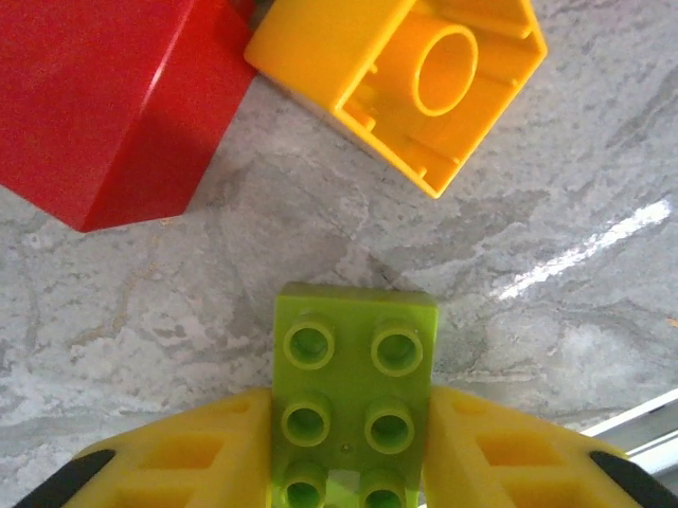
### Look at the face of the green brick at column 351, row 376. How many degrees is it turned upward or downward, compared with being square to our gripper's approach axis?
Up by 16°

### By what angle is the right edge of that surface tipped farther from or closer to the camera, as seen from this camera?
Closer by 2°

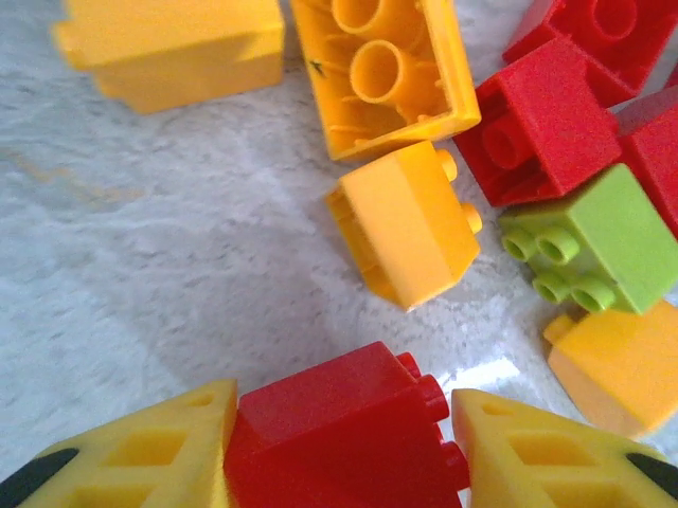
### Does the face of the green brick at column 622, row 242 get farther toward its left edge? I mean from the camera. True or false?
False

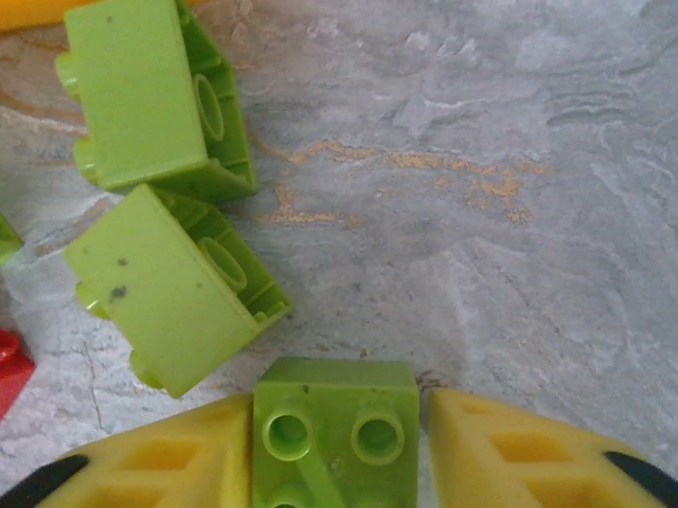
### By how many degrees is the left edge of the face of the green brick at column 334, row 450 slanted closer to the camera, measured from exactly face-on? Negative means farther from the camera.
-3

